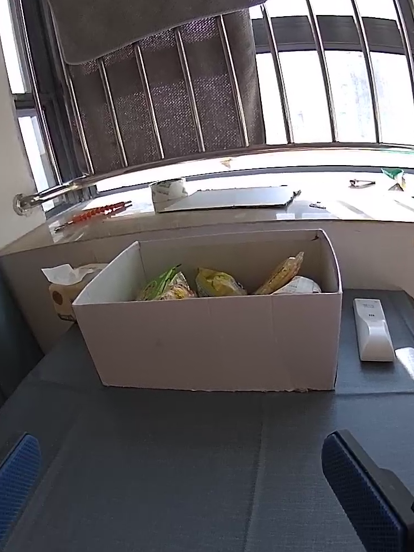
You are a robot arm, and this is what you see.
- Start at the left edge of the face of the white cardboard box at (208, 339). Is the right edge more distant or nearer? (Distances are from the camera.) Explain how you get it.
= Normal (right, down, forward): x=-0.18, y=0.43, z=-0.89
Result: Nearer.
